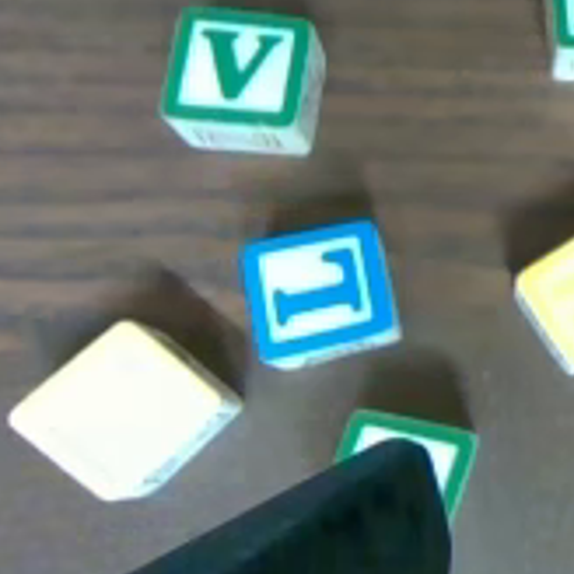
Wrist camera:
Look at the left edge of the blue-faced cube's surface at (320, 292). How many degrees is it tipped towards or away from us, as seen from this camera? away by 8°
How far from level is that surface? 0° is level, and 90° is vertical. 1°
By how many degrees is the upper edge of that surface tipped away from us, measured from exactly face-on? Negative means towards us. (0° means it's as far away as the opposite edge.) 8
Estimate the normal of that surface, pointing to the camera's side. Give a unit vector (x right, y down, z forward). [-0.15, -0.14, -0.98]
